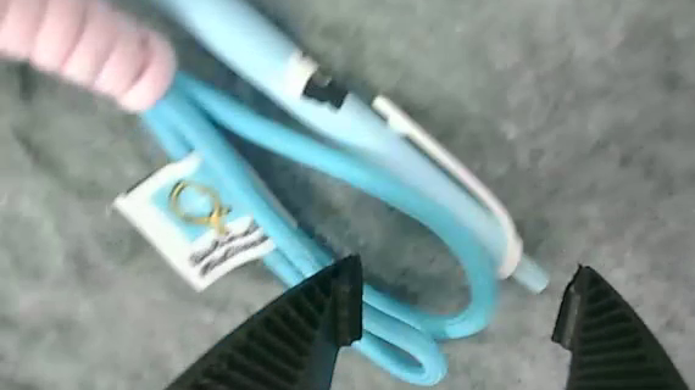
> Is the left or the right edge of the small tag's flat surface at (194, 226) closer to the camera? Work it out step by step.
Normal (right, down, forward): x=-0.10, y=0.36, z=-0.93
Result: The right edge.
